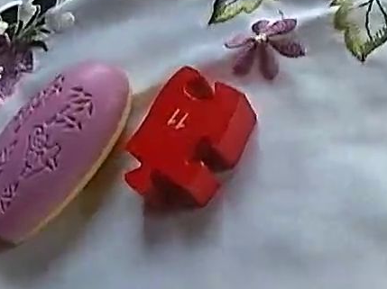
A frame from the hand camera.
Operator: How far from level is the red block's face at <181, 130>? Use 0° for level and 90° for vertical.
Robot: 0 deg
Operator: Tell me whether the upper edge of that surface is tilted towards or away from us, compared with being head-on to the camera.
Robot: away
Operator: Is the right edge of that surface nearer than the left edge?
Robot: yes
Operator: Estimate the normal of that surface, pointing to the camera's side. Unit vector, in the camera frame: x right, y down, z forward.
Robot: (-0.38, -0.49, -0.79)
